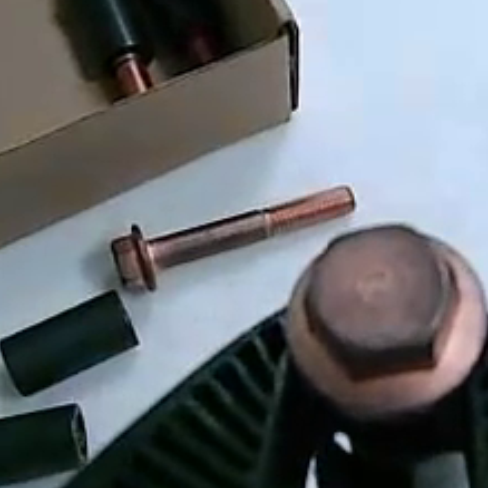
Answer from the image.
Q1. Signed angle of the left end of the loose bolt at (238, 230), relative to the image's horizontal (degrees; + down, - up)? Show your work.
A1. Ends: left (115, 267); right (355, 196)
Result: 16

